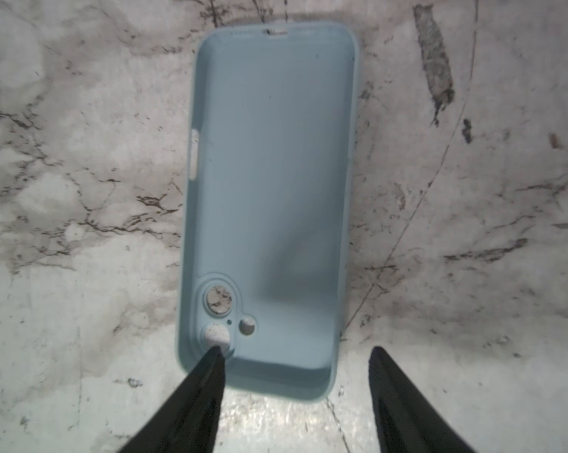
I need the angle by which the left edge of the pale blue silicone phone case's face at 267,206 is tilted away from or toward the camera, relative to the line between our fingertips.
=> 12 degrees away from the camera
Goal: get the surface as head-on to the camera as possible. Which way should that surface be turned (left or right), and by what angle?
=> Turn it 18 degrees right
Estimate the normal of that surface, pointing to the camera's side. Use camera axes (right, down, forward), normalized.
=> x=-0.25, y=0.05, z=-0.97
